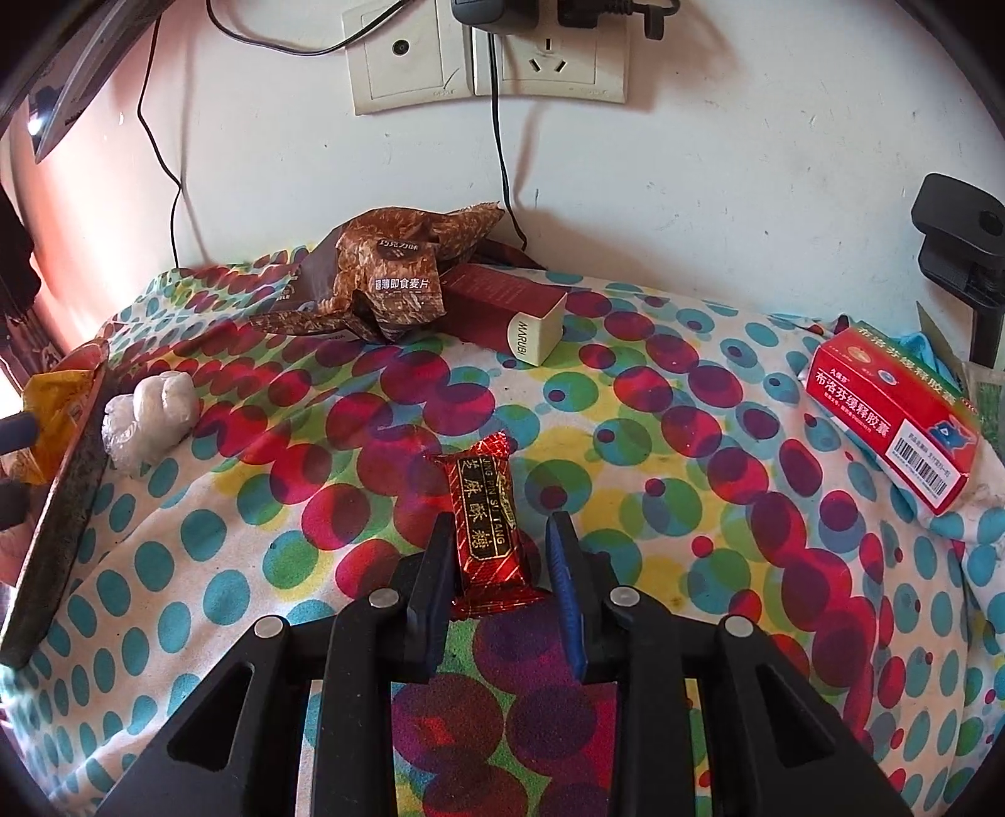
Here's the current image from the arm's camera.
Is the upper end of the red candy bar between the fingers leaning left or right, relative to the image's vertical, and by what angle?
Left by 10 deg

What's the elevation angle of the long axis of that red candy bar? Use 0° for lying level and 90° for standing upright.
3 deg

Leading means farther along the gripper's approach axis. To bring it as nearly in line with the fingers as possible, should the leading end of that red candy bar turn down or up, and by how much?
Turn it down by 39 deg

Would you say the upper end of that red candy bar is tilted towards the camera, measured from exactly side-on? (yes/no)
No

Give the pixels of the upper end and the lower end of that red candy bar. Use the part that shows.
(472,435) and (502,613)

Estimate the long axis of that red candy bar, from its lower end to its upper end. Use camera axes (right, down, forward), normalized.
(-0.17, -0.77, 0.61)

